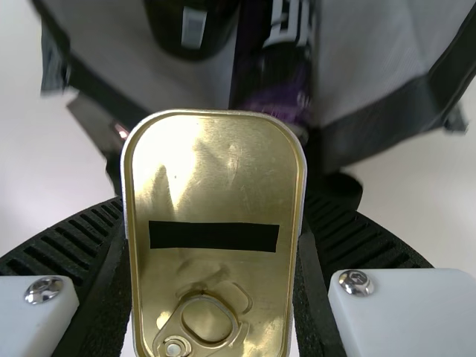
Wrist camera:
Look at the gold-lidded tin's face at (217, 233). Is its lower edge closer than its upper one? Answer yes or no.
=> No
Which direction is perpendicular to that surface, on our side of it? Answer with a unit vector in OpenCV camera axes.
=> [0.02, 0.14, -0.99]
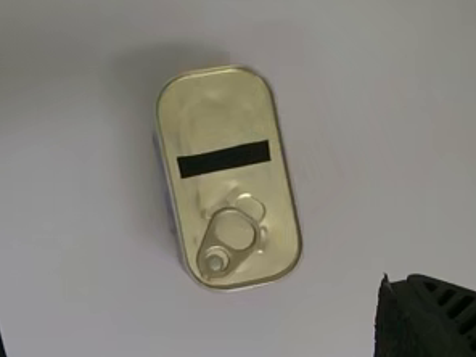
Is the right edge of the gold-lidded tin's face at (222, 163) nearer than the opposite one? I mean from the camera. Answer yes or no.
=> No
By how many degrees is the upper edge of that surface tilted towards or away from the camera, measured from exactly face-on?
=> 8 deg away
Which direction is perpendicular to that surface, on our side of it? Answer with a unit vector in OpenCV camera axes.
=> [0.18, -0.11, -0.98]
